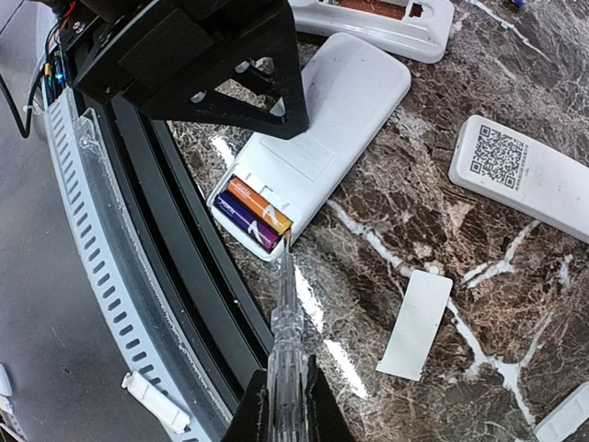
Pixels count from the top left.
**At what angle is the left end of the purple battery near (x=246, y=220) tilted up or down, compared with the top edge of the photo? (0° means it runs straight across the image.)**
40 degrees up.

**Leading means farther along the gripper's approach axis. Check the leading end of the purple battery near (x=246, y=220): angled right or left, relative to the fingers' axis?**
Left.

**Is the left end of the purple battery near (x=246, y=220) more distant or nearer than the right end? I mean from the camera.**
More distant.

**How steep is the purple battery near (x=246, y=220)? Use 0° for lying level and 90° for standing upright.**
1 degree.

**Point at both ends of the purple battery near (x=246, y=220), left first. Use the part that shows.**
(x=217, y=195) and (x=275, y=244)

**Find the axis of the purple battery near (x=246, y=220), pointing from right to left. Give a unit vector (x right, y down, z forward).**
(-0.77, -0.61, 0.19)

